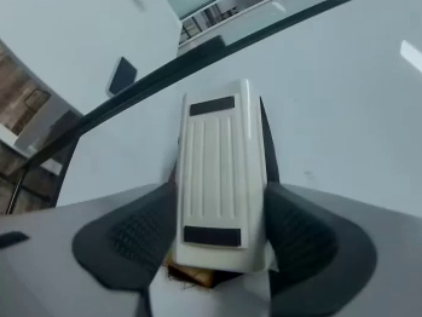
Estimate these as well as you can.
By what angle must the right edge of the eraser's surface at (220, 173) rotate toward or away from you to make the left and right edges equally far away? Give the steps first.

Normal (right, down, forward): [-0.34, -0.16, -0.93]
Result: Turn it 17° away from me.

